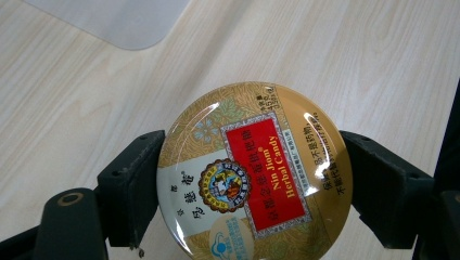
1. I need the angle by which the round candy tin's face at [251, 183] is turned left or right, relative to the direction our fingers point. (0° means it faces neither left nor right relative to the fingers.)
right by 2 deg
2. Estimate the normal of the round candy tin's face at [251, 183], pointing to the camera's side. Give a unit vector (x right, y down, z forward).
(0.03, -0.11, -0.99)
